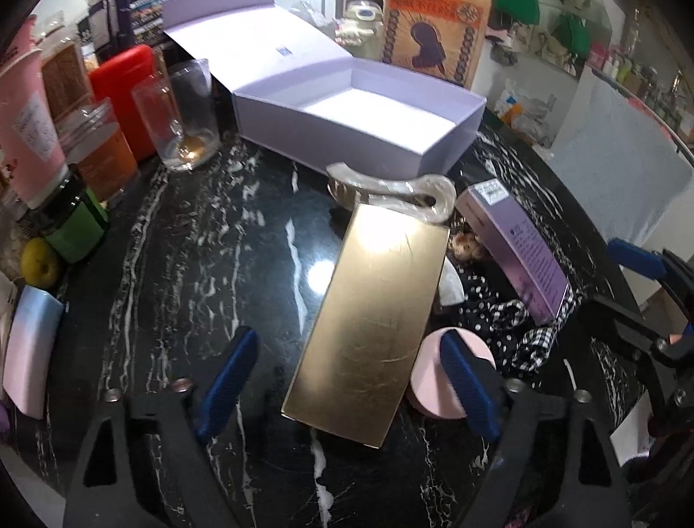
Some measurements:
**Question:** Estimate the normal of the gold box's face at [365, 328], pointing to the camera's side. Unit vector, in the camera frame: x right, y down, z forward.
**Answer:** [-0.07, -0.26, -0.96]

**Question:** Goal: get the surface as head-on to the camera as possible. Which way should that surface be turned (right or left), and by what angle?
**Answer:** 0 deg

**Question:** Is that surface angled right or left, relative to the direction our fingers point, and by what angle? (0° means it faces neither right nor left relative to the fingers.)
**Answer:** left by 6 deg

